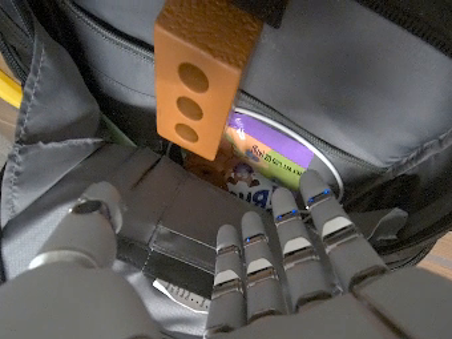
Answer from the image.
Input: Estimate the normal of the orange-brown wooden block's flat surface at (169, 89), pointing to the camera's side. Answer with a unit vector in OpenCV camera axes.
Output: x=-0.35, y=0.81, z=-0.48
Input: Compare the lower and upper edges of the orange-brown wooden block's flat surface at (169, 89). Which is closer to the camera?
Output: the upper edge
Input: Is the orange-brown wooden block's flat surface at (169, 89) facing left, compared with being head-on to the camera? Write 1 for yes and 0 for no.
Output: 1
